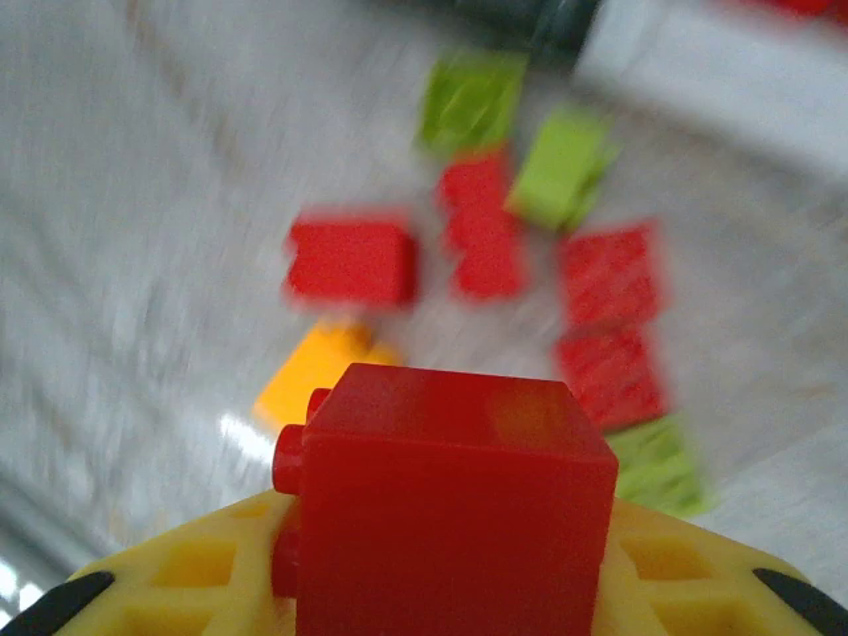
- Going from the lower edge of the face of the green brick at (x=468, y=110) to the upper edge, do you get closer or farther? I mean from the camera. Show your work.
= Normal (right, down, forward): x=-0.20, y=-0.07, z=-0.98
Result: farther
